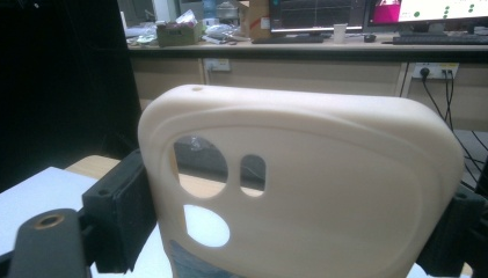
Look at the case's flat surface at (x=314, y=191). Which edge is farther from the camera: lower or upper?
lower

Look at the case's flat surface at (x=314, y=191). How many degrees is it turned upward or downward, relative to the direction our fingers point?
4° down

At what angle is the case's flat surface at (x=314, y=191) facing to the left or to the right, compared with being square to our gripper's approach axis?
14° left

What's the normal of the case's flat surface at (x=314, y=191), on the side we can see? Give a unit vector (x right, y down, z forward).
[-0.24, 0.36, -0.90]

